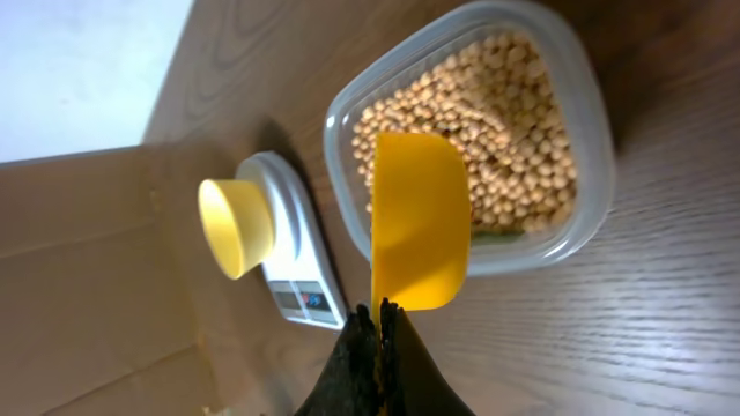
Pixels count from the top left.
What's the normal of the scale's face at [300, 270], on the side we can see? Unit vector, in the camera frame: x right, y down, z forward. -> x=-0.69, y=0.35, z=-0.63
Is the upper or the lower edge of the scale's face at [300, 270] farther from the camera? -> The lower edge.
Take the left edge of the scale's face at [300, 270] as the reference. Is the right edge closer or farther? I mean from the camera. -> Closer.
